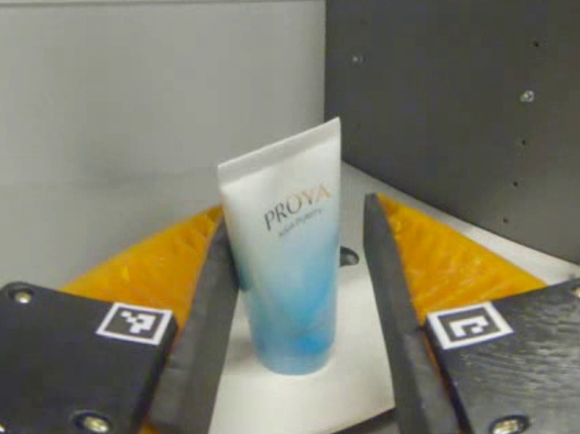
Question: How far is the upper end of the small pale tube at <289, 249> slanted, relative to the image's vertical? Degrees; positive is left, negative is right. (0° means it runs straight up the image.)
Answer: 2

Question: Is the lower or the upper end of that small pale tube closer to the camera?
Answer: upper

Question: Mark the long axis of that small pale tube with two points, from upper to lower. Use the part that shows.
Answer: <286, 119> and <294, 374>

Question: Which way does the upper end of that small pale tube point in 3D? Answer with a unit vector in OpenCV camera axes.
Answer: (-0.01, -0.83, -0.56)

